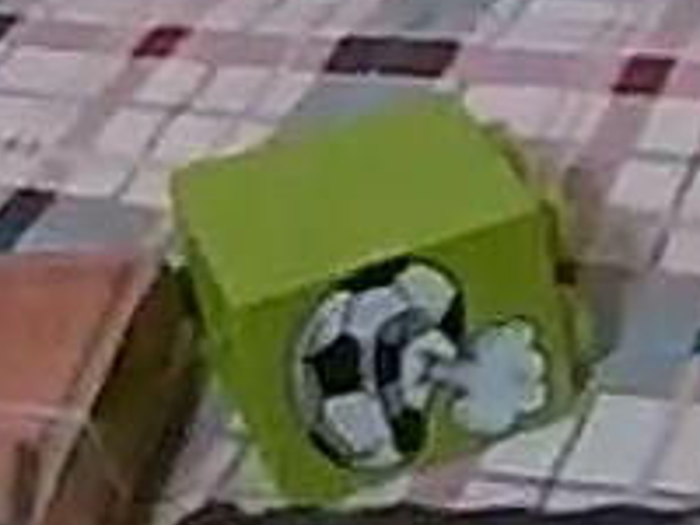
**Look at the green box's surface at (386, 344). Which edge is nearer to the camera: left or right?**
left

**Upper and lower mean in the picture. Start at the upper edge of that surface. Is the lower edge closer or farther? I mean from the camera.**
farther

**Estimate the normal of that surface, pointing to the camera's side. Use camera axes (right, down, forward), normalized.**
[0.30, 0.47, -0.83]

